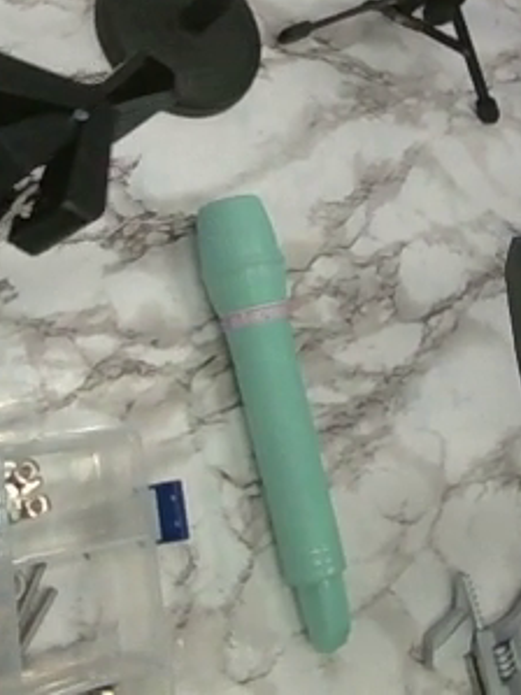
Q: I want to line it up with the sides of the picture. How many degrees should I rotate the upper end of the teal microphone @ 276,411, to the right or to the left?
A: turn it to the right by 13 deg
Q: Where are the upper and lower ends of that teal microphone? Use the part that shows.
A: 225,198 and 334,651
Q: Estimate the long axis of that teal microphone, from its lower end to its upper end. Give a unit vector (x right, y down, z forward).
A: x=-0.24, y=-0.97, z=-0.01
